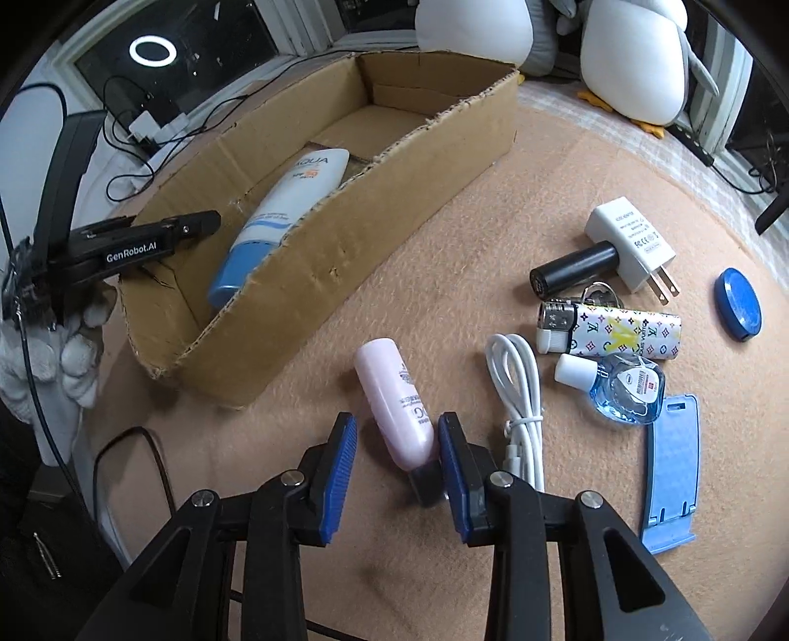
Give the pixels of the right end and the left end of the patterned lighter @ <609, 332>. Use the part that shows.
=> <680, 340> and <537, 325>
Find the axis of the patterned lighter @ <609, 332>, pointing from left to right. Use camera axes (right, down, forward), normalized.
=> [0.97, 0.06, -0.25]
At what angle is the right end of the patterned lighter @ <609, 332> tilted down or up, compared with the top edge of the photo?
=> 6° down
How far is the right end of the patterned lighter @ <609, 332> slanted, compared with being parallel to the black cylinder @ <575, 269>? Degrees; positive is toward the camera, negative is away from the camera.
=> 8
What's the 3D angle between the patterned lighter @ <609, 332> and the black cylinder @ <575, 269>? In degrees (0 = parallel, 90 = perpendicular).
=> 29°
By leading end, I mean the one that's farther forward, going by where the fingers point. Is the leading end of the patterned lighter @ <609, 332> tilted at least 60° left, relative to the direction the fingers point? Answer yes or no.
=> yes
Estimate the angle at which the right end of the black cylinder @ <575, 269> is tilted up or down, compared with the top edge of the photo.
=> 23° up
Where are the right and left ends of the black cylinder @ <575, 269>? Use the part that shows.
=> <616, 251> and <532, 288>
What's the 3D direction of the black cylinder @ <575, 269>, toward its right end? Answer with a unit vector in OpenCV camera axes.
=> [0.92, -0.40, -0.03]
